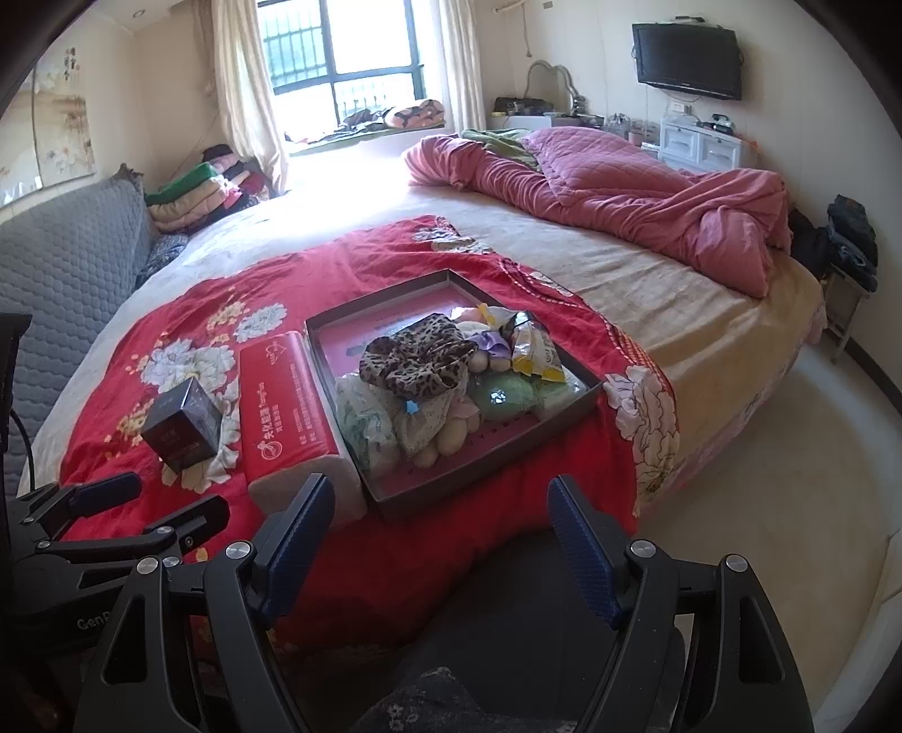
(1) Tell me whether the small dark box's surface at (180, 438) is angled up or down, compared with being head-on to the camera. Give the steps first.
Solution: Normal (right, down, forward): [0.42, 0.45, -0.79]
Result: Down.
